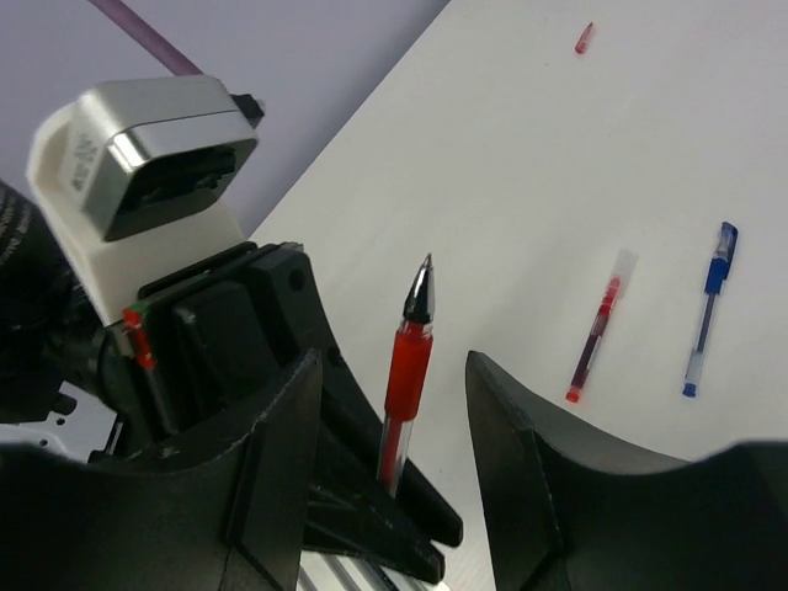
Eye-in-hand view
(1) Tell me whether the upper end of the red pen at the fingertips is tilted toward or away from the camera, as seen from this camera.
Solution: Toward.
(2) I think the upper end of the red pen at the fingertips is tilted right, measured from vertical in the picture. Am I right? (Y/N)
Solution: Y
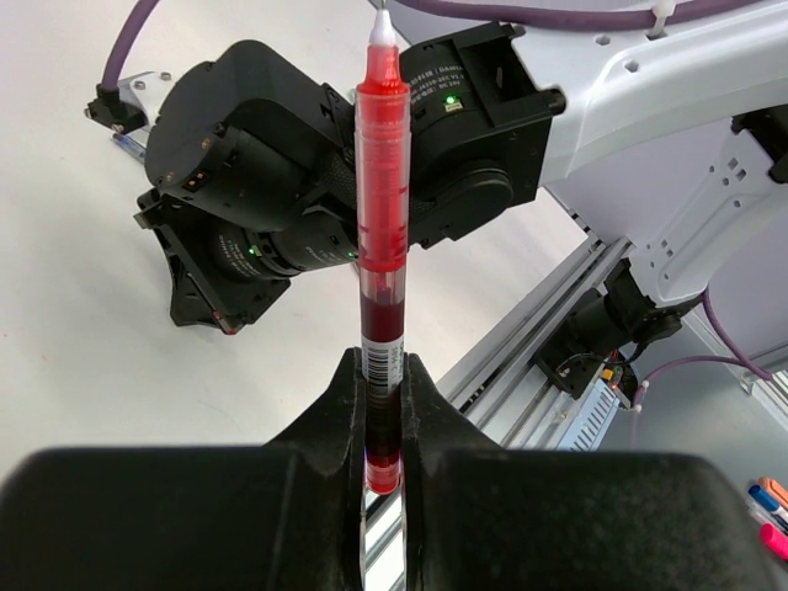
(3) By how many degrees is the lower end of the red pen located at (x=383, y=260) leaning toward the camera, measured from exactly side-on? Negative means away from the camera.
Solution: -34
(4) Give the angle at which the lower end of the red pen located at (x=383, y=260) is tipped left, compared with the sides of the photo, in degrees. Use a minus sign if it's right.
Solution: 0
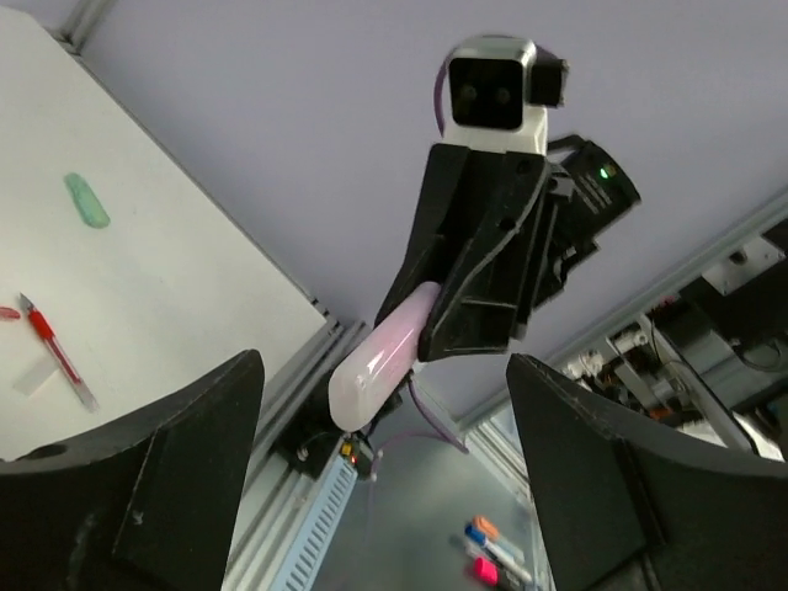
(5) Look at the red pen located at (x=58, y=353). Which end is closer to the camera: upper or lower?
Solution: Lower.
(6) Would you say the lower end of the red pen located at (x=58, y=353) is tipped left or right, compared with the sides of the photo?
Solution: Right.
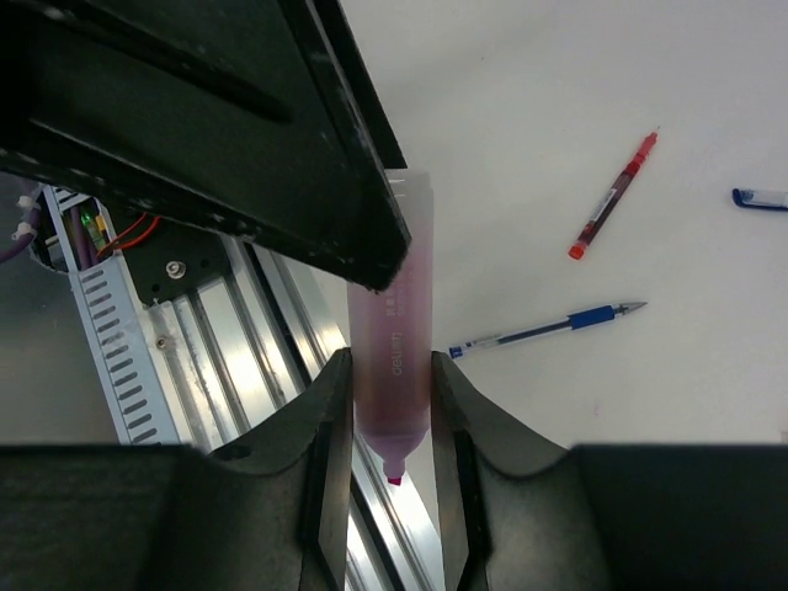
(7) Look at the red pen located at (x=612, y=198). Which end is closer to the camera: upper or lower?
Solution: Lower.
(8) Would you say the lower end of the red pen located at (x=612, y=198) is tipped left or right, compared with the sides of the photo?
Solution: Left.
